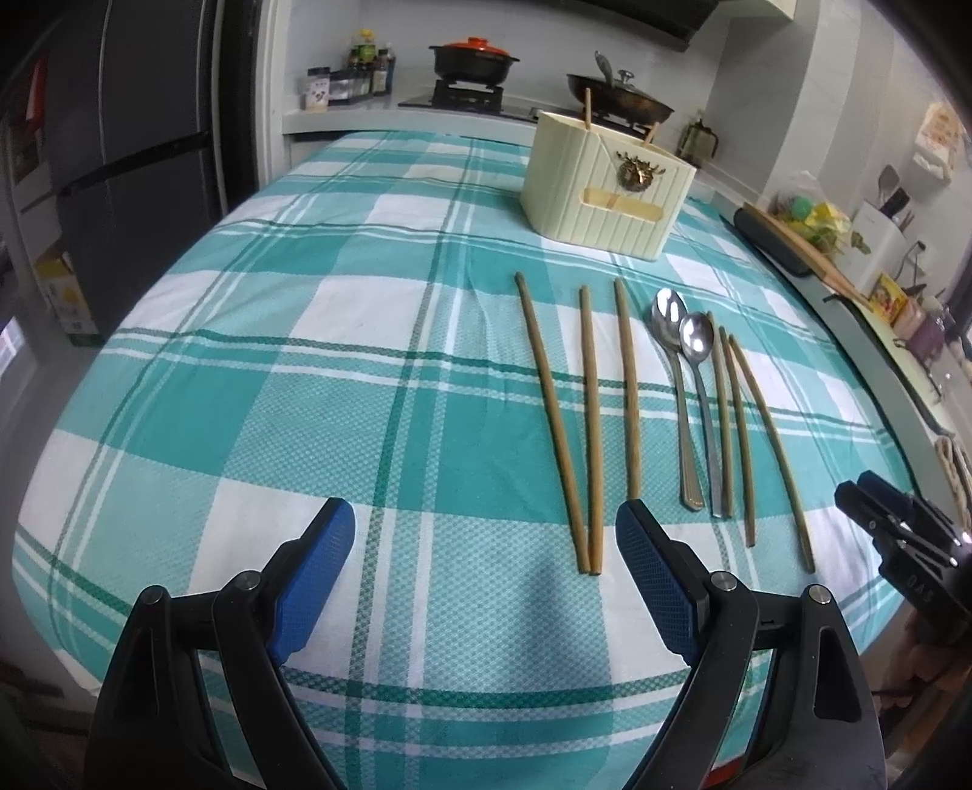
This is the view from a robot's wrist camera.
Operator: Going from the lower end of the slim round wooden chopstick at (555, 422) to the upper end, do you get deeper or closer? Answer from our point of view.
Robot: Deeper
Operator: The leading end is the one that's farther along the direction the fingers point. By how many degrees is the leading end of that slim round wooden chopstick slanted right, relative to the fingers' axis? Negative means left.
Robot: -4
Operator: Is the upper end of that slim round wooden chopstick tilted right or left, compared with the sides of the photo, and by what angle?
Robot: 13° left
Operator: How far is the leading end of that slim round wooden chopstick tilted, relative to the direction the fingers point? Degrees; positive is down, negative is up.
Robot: -34
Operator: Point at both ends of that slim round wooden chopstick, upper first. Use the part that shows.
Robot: (518, 272) and (585, 573)
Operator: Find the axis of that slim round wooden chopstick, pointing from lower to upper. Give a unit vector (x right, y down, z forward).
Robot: (-0.07, -0.75, 0.66)
